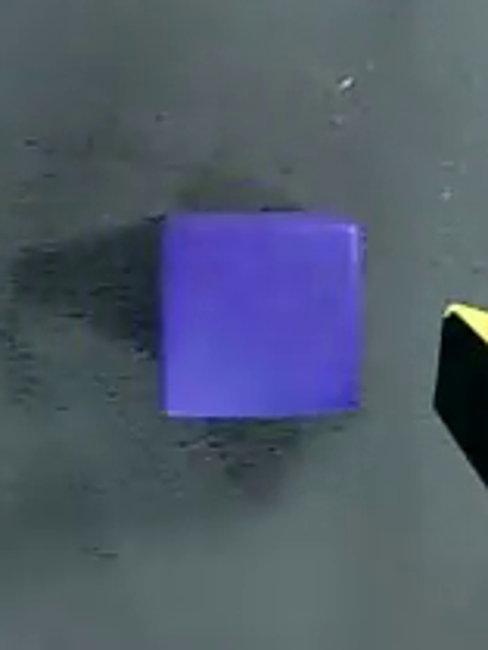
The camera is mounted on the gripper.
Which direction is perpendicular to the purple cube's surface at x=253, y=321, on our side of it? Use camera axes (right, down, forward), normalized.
[0.08, 0.23, -0.97]
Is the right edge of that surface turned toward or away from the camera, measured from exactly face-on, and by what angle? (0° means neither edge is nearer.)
away by 5 deg
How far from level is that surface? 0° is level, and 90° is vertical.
1 deg
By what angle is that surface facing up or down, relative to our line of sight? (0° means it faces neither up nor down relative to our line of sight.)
down by 13 deg
